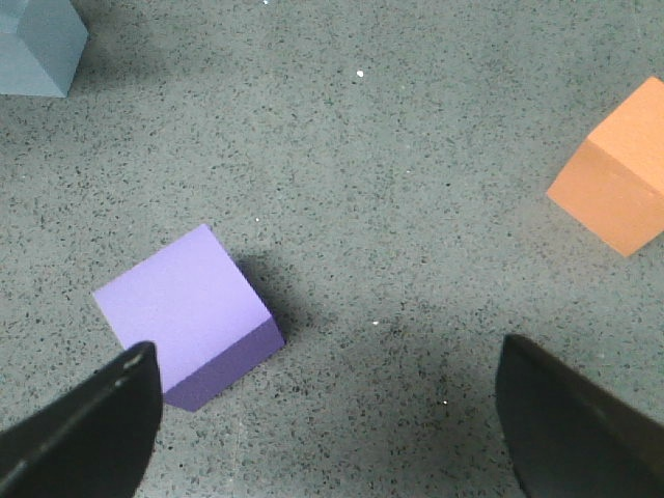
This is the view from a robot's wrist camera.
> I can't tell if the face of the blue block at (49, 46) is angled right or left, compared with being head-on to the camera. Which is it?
right
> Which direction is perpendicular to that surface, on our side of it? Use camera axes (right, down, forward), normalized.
[0.99, 0.10, -0.08]
